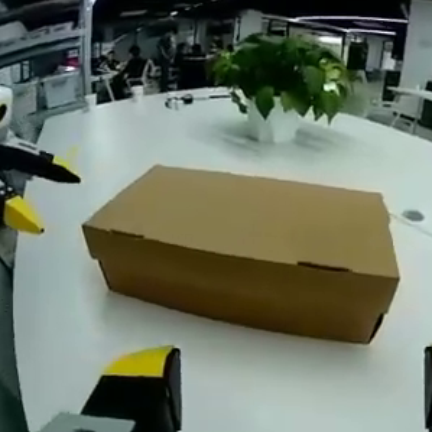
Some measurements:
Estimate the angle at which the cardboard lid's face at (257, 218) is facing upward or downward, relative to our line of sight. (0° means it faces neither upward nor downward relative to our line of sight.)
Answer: up by 59 deg
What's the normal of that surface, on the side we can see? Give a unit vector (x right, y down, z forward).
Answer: (-0.06, -0.86, -0.51)
